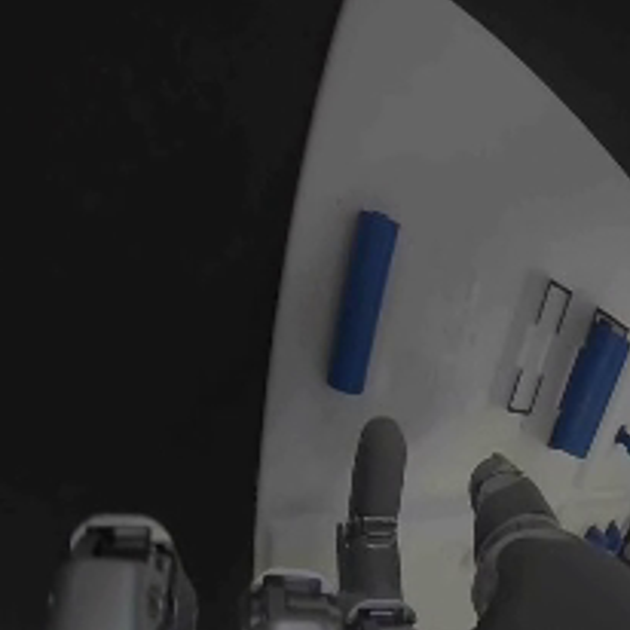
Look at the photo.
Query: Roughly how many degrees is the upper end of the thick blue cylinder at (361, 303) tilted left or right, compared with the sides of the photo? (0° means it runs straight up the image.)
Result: Right by 12°.
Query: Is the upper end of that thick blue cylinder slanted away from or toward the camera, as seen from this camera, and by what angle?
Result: Toward the camera by 7°.
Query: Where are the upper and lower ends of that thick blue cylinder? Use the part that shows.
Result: (381, 213) and (343, 392)
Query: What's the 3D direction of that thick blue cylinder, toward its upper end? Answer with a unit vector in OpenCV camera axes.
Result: [0.21, -0.96, -0.17]
